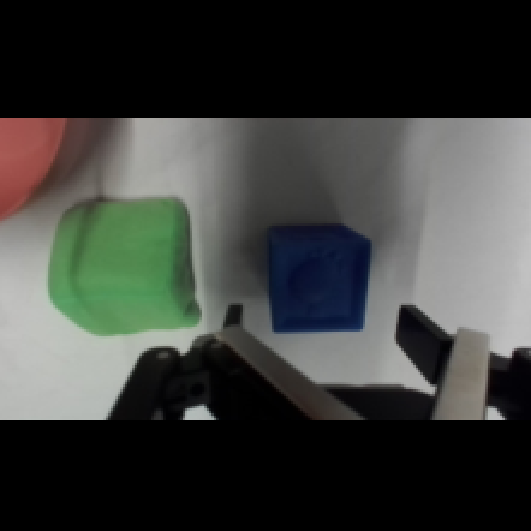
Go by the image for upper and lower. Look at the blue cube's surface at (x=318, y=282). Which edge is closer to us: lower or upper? Upper
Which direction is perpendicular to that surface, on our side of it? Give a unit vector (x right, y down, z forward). [-0.01, 0.27, -0.96]
